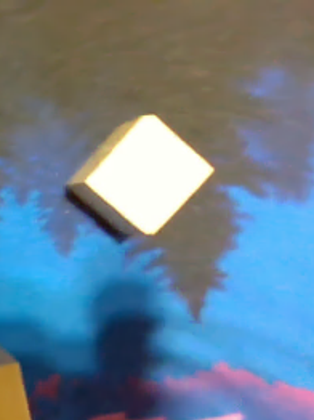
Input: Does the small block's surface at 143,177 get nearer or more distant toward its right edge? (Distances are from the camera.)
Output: More distant
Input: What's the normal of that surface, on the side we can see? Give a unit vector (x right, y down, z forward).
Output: x=0.31, y=-0.01, z=-0.95
